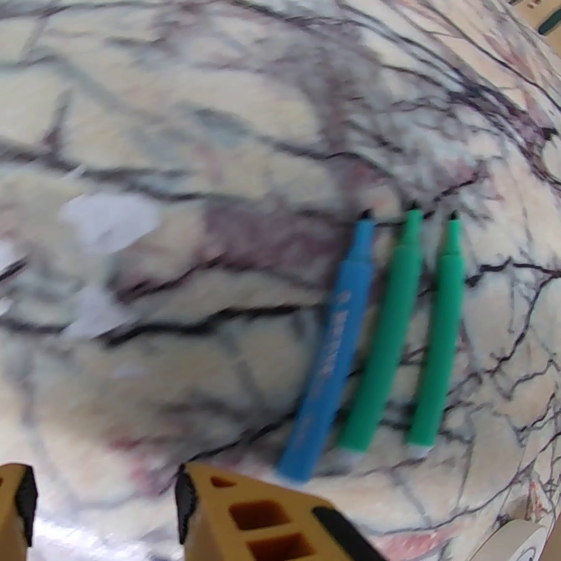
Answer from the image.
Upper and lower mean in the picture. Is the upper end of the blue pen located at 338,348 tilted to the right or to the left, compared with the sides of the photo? right
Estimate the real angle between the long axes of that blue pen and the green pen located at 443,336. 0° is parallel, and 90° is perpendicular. 4 deg
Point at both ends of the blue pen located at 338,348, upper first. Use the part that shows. 367,210 and 290,480
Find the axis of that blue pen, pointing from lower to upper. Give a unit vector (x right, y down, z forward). (0.26, -0.94, 0.23)
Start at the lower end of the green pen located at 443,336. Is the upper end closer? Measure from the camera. no
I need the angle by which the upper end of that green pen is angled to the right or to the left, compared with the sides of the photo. 8 deg right
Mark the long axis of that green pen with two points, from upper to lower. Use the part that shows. 452,212 and 415,457
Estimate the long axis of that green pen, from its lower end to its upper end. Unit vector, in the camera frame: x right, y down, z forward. (0.19, -0.96, 0.23)
